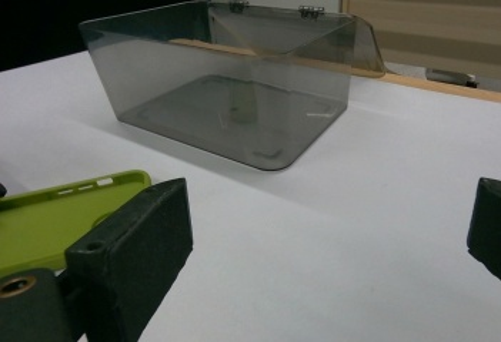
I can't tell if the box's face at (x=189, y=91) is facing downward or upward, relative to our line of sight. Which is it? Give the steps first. Normal (right, down, forward): [-0.58, 0.53, -0.62]
Result: downward
